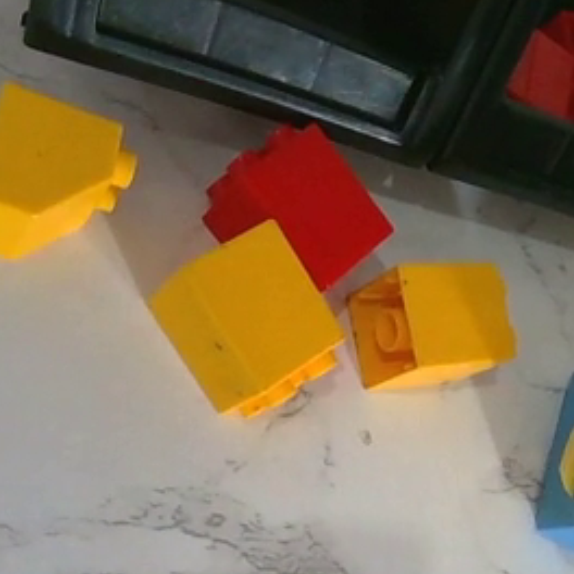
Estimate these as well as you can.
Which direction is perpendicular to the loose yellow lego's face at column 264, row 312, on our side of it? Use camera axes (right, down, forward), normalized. (0.42, -0.31, -0.86)
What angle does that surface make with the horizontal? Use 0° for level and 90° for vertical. 1 degree
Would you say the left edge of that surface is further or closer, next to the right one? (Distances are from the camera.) closer
